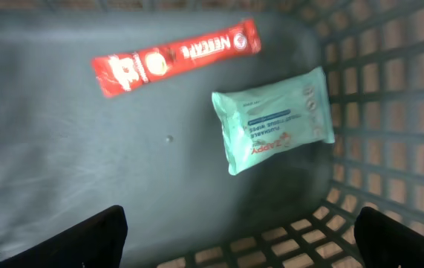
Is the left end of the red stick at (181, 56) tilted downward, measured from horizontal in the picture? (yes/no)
yes
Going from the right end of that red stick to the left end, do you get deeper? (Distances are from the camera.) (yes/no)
no
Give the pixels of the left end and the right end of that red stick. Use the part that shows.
(97, 81) and (259, 33)
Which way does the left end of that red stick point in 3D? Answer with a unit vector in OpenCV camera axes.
x=-0.92, y=0.36, z=-0.14
